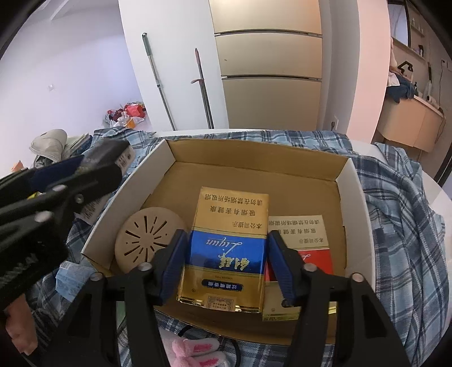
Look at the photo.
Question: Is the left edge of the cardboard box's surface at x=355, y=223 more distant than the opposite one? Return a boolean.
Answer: true

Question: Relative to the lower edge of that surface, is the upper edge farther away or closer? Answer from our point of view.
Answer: farther away

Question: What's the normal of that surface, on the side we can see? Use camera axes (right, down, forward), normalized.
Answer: [-0.96, -0.19, 0.21]

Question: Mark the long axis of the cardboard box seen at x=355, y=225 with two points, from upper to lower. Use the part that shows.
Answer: x=343, y=159 and x=355, y=291

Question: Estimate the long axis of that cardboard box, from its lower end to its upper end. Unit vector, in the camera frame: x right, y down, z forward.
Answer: [0.28, -0.76, 0.59]

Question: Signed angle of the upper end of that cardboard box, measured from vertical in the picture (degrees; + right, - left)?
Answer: -5

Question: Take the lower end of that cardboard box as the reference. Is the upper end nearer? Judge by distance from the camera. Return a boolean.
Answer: false

